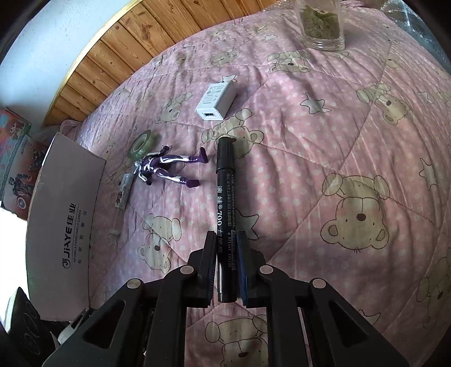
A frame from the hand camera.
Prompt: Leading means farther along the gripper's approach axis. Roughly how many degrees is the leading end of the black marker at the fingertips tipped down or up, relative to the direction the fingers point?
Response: 52° up

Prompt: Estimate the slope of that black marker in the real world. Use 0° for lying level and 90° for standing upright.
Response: 2°

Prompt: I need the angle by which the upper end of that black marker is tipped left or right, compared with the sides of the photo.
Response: 1° left

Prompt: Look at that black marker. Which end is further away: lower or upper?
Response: Upper

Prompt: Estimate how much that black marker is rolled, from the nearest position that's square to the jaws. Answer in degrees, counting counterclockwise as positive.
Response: 1

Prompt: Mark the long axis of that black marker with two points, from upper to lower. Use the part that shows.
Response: (224, 136) and (227, 303)

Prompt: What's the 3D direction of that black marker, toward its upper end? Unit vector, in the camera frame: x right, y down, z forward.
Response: x=-0.02, y=-0.90, z=0.43

